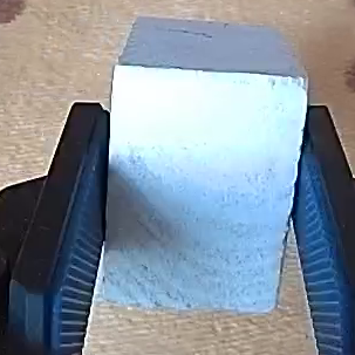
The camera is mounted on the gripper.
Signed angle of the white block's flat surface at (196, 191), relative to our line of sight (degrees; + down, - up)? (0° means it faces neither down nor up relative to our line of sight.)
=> 25
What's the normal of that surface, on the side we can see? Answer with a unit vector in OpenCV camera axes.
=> [-0.03, 0.41, -0.91]
